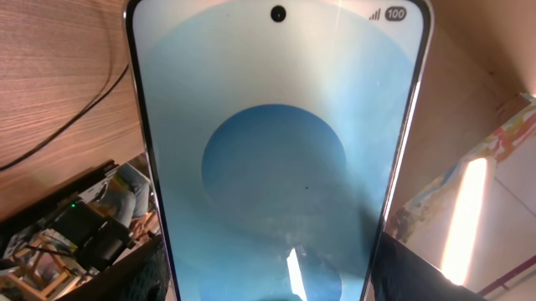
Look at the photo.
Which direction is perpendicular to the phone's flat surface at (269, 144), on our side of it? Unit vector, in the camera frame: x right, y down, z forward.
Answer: [-0.02, 0.34, -0.94]
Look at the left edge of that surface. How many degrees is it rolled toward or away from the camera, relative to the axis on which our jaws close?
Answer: Away from the camera by 1 degree.
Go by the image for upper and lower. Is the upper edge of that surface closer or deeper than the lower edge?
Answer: Closer.
